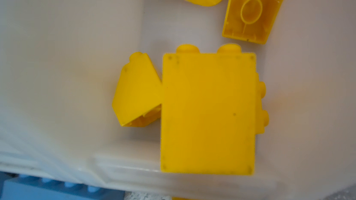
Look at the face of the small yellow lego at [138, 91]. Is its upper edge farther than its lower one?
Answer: Yes.
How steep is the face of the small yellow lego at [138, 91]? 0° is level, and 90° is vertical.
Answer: 2°.
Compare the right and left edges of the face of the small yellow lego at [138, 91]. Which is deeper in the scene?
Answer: Left.
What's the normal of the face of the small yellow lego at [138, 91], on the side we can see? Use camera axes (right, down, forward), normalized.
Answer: (-0.17, -0.18, -0.97)
